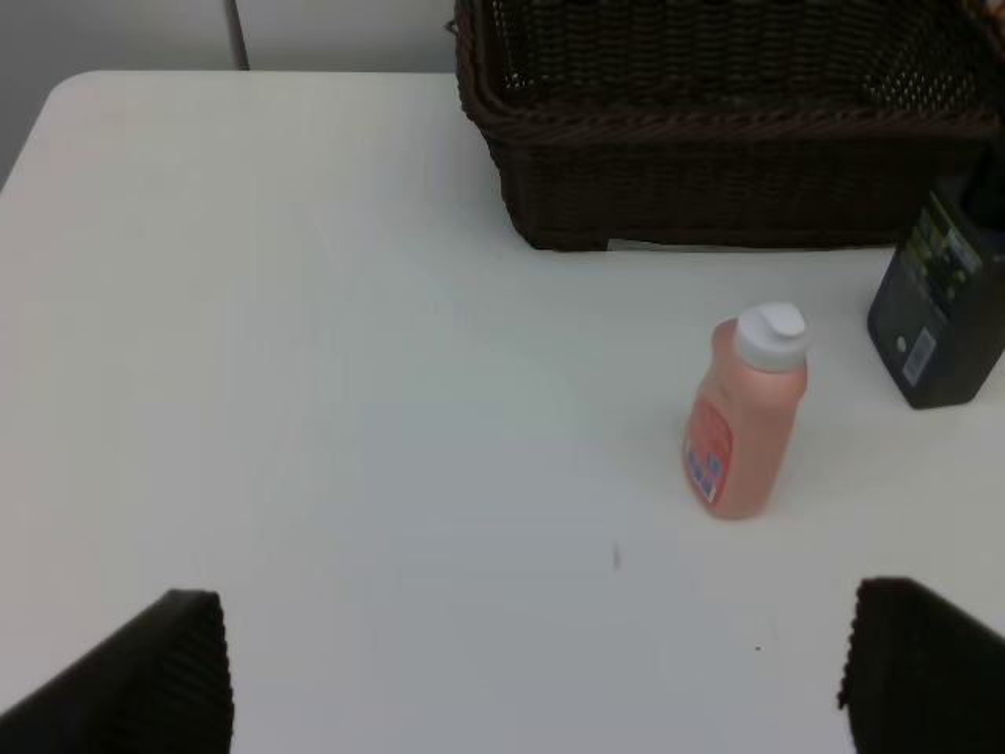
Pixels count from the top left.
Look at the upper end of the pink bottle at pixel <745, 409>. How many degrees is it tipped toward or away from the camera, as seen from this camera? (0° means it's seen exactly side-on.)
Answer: 43 degrees toward
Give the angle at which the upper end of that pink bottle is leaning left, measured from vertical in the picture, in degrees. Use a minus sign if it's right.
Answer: -13
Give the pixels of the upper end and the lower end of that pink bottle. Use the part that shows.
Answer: <771, 300> and <719, 517>
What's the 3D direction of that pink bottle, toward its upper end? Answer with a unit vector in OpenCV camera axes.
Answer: x=0.00, y=-0.74, z=-0.67
